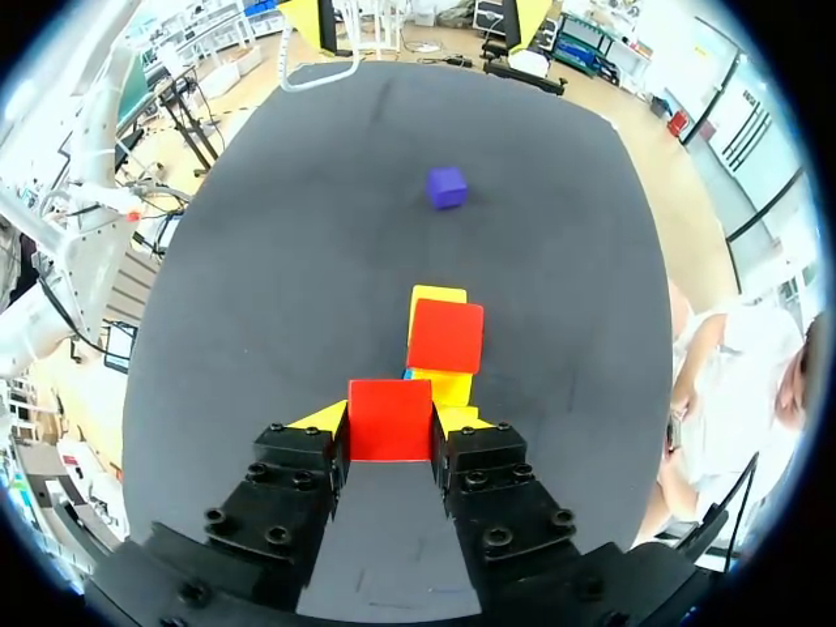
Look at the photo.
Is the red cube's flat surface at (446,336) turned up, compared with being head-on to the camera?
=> Yes.
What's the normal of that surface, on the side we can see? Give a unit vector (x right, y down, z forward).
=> (0.03, -0.25, -0.97)
